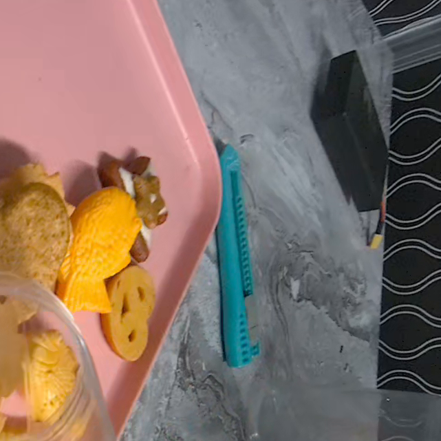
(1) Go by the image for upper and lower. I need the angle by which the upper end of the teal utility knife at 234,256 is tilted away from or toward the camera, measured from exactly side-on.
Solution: 3° away
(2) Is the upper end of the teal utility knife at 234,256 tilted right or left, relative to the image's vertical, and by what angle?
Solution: 2° left
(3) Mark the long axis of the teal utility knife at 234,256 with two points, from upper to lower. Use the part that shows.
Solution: 229,139 and 239,367
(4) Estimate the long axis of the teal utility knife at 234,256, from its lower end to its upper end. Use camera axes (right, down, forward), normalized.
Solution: [-0.10, -0.99, 0.12]
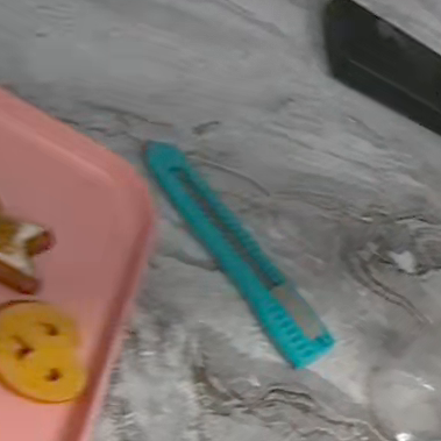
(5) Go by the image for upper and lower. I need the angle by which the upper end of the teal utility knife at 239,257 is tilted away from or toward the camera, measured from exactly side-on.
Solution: 17° away
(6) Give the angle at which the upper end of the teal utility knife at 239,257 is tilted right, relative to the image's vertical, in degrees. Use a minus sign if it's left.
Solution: -38
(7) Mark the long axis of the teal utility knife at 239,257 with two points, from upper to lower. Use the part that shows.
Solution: 149,143 and 319,358
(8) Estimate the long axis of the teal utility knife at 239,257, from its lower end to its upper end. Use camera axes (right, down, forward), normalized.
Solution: [-0.57, -0.75, 0.32]
